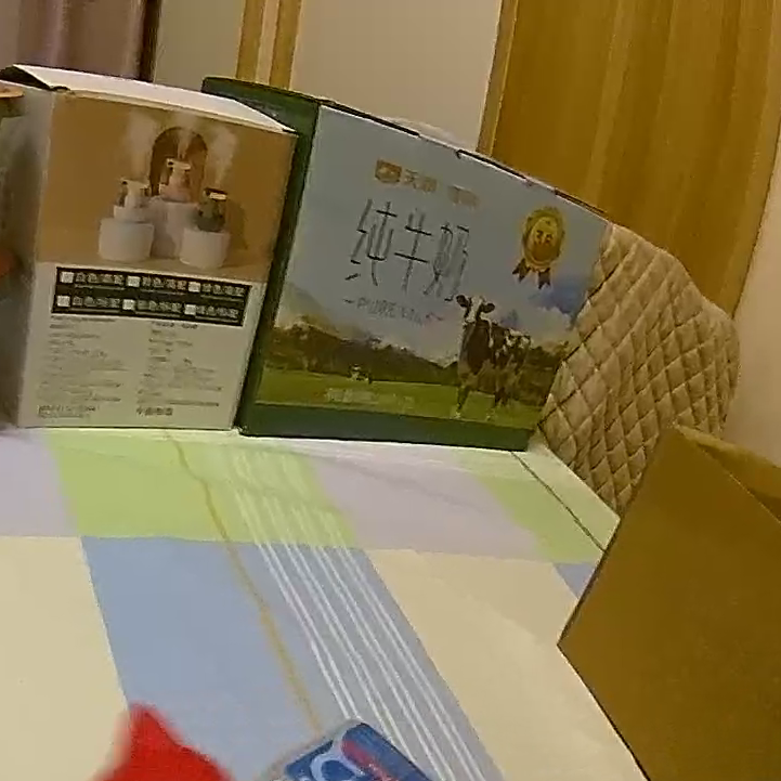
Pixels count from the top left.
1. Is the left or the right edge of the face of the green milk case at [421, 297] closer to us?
left
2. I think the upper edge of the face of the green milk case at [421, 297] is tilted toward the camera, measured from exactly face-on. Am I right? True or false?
true
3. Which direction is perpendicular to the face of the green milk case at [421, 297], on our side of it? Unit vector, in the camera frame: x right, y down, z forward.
x=0.59, y=0.44, z=-0.67
